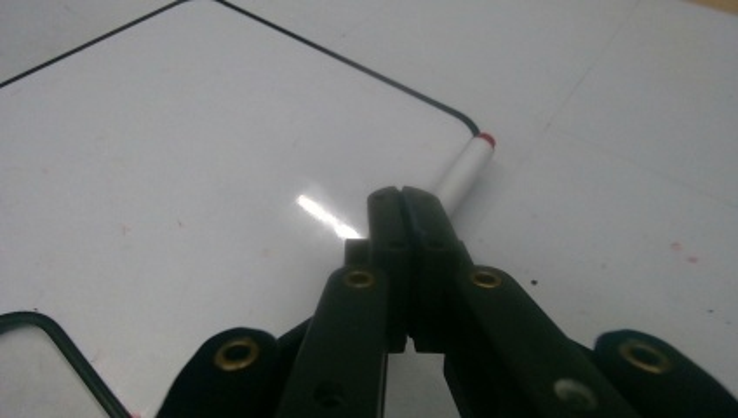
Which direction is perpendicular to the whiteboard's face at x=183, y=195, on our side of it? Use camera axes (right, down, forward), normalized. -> [-0.01, -0.57, -0.82]
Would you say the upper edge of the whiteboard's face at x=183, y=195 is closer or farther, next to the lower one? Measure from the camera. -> Farther.
